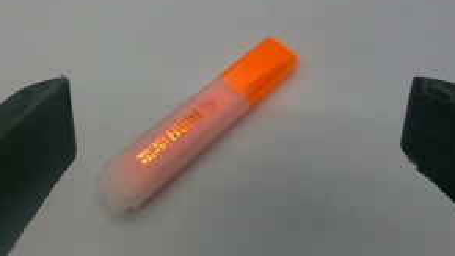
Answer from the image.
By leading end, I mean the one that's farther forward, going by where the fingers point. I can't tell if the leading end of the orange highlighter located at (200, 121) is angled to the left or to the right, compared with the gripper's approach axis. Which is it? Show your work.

Ends: right (288, 47); left (105, 201)
Axis, left to right (right, down, forward): (0.72, -0.63, 0.29)
Fingers: (-0.06, -0.47, 0.88)
Result: Right

